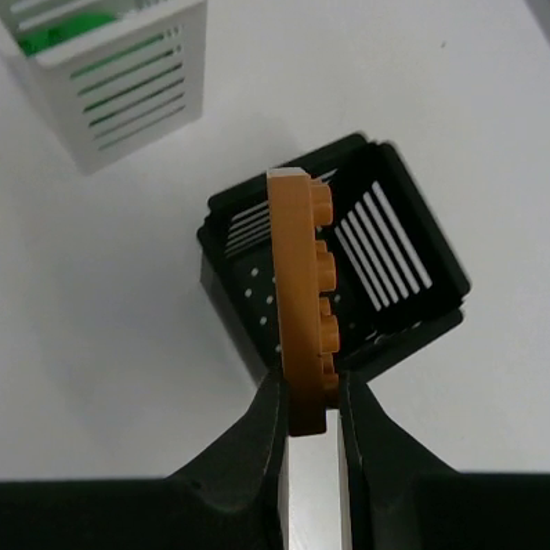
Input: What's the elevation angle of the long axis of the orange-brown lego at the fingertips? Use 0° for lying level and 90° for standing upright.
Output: 20°
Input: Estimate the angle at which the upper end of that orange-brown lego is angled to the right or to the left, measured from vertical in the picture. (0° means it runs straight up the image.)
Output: 5° to the left
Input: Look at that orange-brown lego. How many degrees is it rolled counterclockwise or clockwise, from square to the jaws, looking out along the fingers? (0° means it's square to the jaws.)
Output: 5° counterclockwise
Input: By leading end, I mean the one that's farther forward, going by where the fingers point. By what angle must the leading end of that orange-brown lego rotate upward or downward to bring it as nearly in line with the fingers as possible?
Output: Turn it 53° downward
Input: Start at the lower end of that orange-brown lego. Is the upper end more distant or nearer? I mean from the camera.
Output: Nearer
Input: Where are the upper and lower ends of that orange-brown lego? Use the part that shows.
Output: column 294, row 168 and column 317, row 434
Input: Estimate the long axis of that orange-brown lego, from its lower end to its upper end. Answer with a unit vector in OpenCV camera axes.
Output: (-0.09, -0.98, -0.16)
